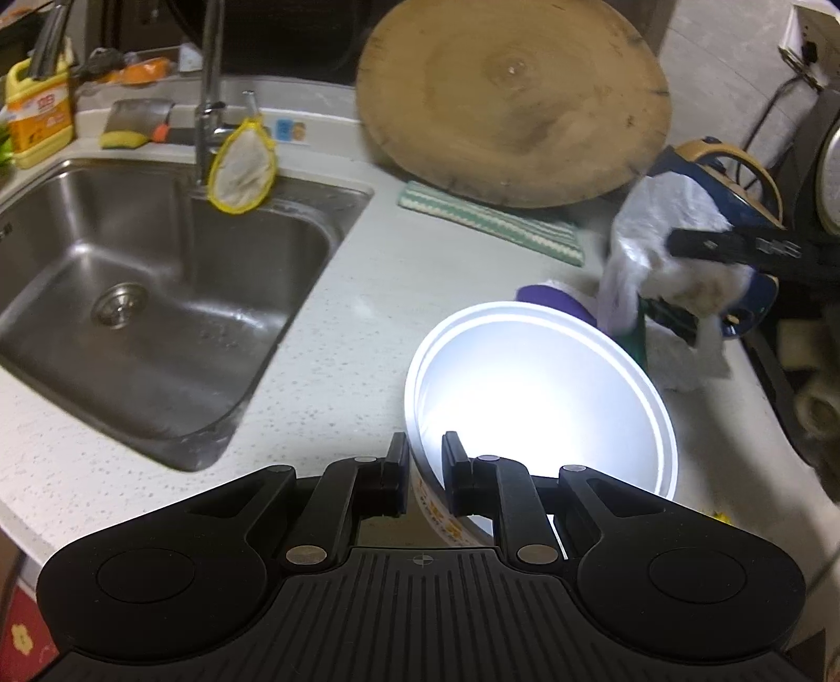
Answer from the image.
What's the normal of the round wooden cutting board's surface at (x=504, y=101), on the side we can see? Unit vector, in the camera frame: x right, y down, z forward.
(-0.21, 0.42, -0.88)
